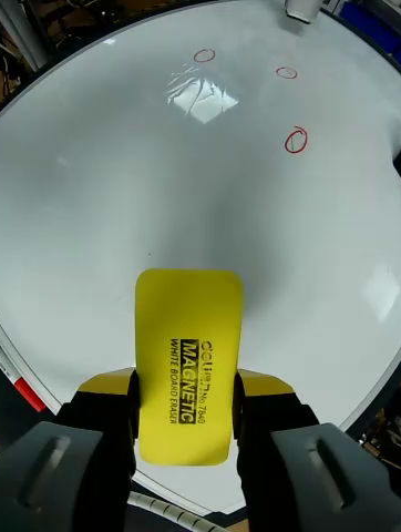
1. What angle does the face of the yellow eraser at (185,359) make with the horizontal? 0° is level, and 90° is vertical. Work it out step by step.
Normal (right, down, forward): x=0.05, y=-0.18, z=-0.98
Up: x=0.07, y=-0.08, z=-0.99
Result: 6 deg
